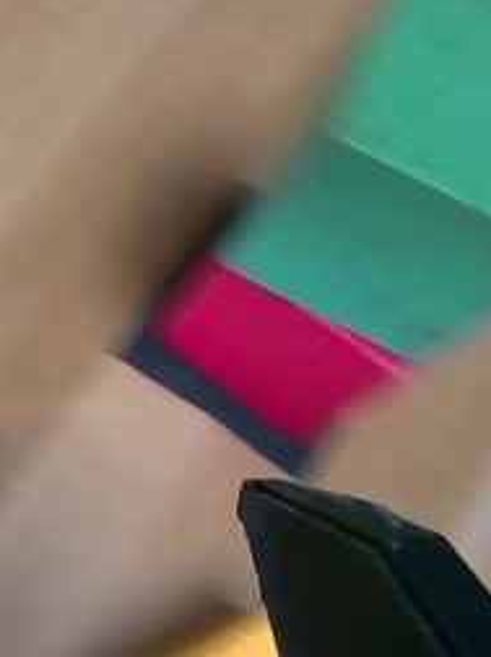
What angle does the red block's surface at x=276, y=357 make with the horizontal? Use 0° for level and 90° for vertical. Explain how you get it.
Normal (right, down, forward): x=-0.43, y=0.71, z=-0.56
Up: x=0.39, y=-0.40, z=-0.83
Result: 89°
